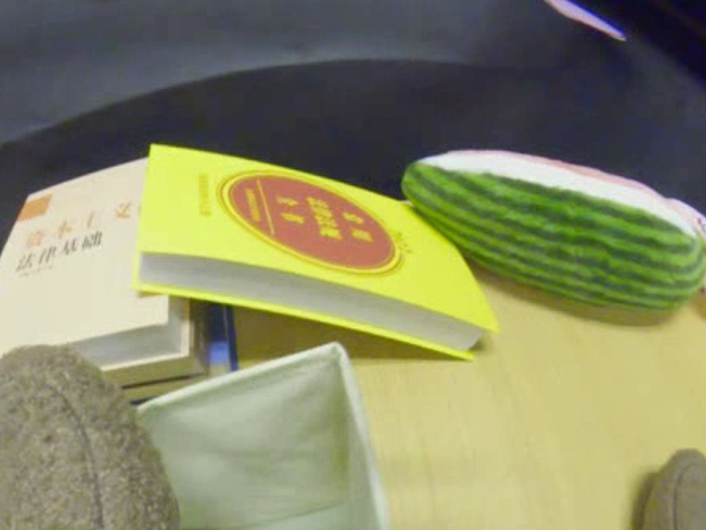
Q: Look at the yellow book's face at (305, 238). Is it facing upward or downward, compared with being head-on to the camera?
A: Up
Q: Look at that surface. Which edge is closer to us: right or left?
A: Left
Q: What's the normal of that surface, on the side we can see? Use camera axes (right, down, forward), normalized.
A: (0.44, -0.73, -0.52)
